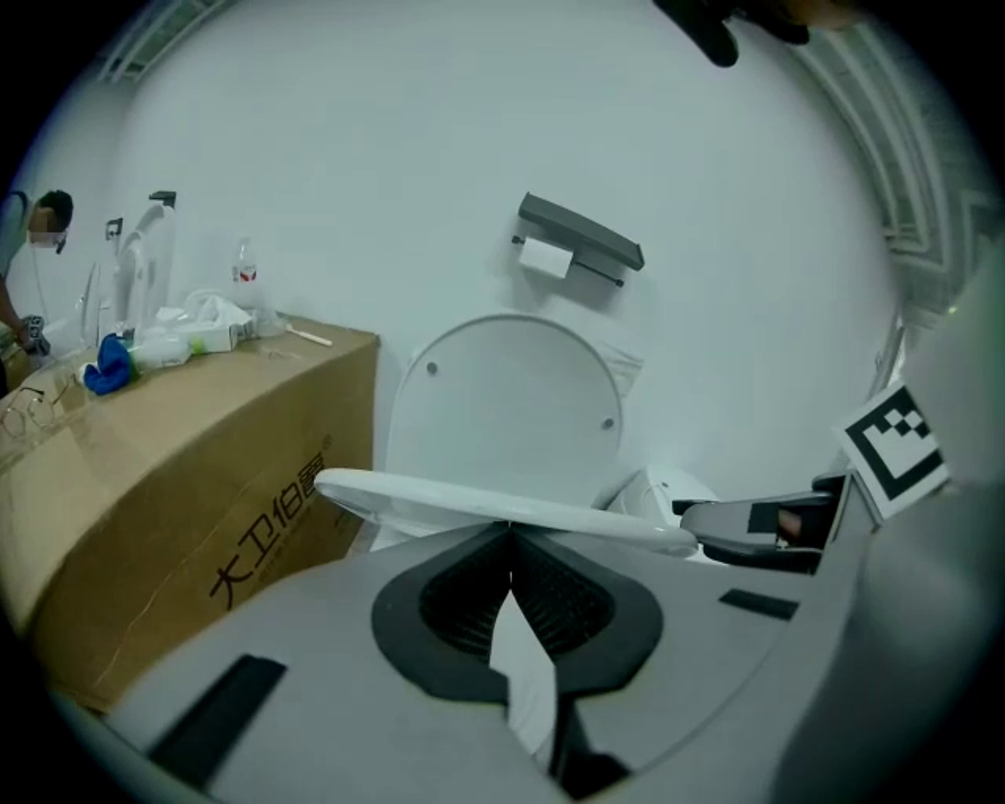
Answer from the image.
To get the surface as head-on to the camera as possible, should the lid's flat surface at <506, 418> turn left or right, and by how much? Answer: Turn it left by 1 degree.
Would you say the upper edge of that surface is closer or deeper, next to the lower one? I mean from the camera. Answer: Closer.
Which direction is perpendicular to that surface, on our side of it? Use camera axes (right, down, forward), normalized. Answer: x=0.00, y=0.29, z=-0.96
